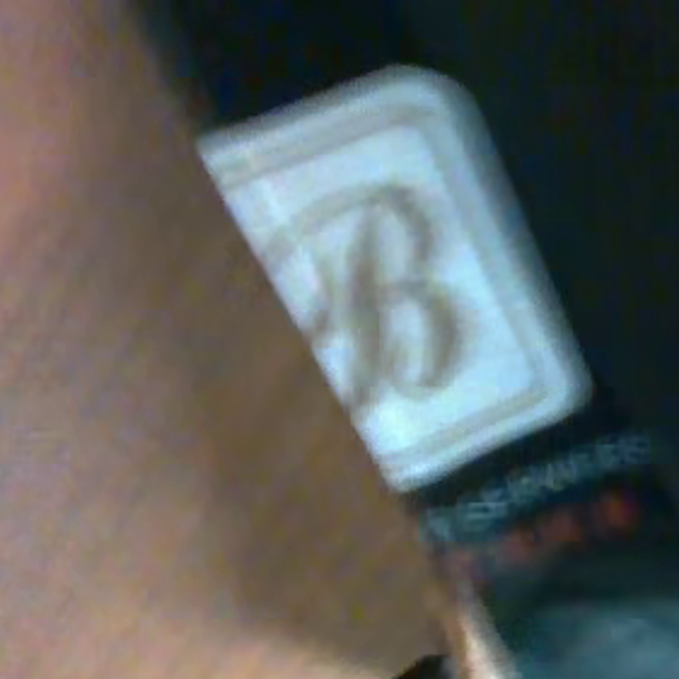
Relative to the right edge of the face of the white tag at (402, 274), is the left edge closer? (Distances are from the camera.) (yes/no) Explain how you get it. Normal (right, down, forward): x=-0.30, y=0.23, z=-0.93
Result: No
